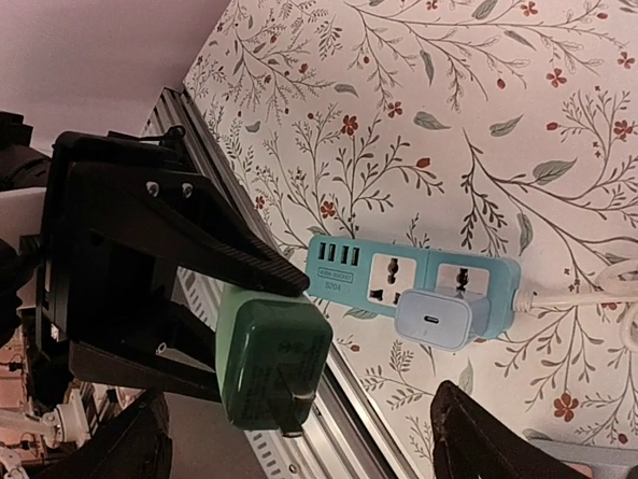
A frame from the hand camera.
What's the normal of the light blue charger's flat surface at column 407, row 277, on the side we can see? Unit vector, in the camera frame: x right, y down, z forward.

(-0.64, -0.07, -0.77)

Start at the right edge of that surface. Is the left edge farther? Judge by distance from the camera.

Yes.

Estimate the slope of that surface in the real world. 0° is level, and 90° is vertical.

0 deg.

